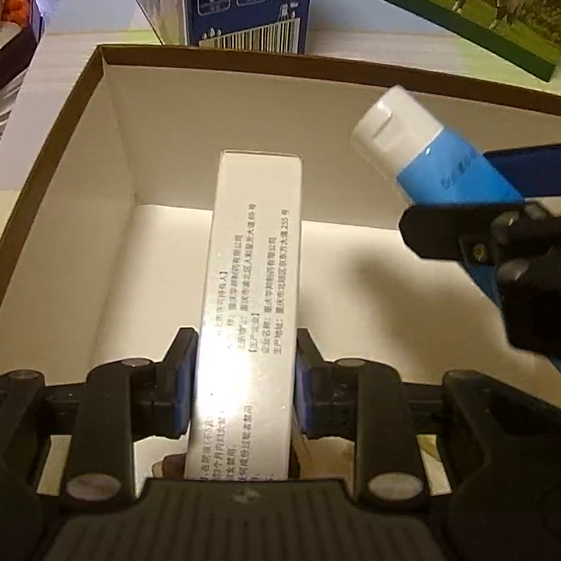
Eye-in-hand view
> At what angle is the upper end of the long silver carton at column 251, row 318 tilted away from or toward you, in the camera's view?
16° away
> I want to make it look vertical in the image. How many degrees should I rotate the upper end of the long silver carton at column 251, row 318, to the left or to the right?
turn it 3° left
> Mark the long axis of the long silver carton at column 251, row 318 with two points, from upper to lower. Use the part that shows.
column 258, row 151 and column 242, row 483
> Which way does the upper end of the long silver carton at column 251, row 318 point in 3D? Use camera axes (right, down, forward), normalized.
x=0.02, y=-0.95, z=0.31
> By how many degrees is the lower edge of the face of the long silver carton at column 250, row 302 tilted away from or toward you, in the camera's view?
16° toward
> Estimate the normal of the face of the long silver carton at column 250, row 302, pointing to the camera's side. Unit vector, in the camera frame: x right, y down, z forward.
x=0.09, y=-0.31, z=-0.95
